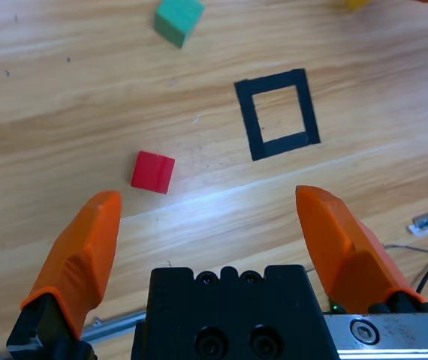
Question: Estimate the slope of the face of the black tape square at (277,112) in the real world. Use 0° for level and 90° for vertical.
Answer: 0°

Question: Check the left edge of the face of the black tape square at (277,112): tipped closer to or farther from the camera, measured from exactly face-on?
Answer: closer to the camera

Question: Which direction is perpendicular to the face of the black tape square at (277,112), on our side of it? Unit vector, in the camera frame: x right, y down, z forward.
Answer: [0.25, 0.02, -0.97]

